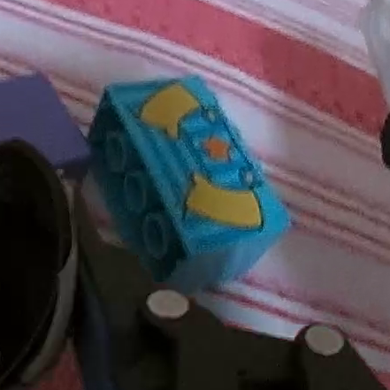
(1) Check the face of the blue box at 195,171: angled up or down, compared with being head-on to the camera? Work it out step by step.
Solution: Normal (right, down, forward): x=0.40, y=-0.56, z=-0.72
Result: up
